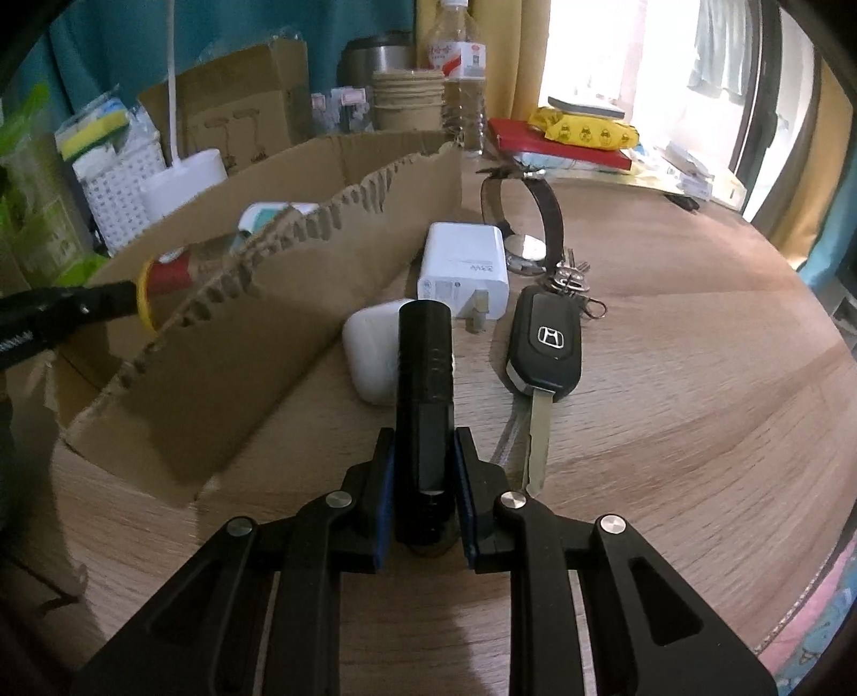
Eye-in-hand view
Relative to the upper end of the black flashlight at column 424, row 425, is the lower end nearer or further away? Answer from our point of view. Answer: Nearer
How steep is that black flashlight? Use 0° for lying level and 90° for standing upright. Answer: 8°
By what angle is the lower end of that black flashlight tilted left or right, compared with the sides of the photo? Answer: 0°
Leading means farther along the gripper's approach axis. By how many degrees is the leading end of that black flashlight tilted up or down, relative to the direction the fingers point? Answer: 45° up
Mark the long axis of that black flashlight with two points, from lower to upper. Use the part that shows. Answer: column 424, row 550 and column 425, row 299
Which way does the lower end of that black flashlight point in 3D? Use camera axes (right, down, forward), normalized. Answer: (0.01, 0.86, -0.51)
